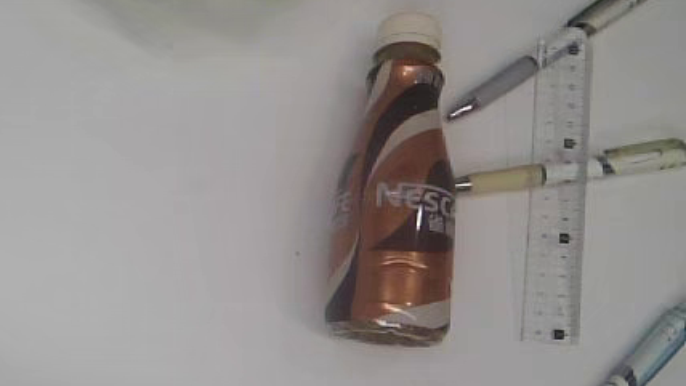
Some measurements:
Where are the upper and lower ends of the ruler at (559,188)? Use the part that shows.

(570,28) and (549,343)

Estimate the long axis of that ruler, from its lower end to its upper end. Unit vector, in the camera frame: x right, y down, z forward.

x=0.10, y=-0.96, z=0.27

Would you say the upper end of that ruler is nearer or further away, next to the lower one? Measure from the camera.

further away

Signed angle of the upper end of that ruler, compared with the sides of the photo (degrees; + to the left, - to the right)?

-4

